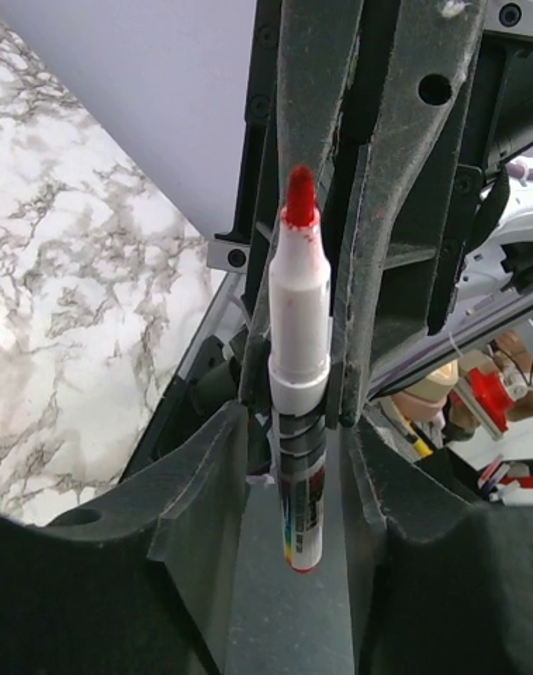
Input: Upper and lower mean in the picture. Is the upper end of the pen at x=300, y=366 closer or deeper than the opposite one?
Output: closer
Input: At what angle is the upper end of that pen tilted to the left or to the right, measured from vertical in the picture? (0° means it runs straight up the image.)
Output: 1° left
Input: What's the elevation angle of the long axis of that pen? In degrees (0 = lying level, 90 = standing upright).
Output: 39°
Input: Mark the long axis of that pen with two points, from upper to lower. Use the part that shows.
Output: x=298, y=166 and x=302, y=571
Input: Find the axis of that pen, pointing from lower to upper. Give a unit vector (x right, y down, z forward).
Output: x=-0.05, y=-0.68, z=-0.73
